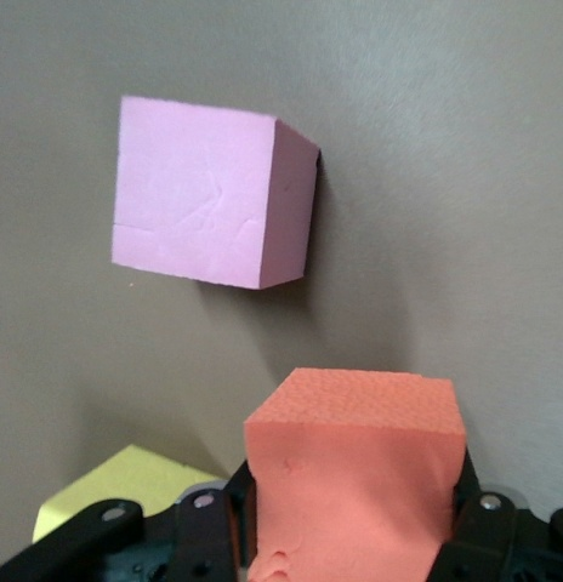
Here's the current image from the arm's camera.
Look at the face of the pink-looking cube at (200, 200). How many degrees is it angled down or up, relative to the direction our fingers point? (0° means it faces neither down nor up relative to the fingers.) down by 2°
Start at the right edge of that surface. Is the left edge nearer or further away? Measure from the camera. further away
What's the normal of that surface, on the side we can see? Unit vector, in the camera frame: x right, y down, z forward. [-0.33, 0.11, -0.94]
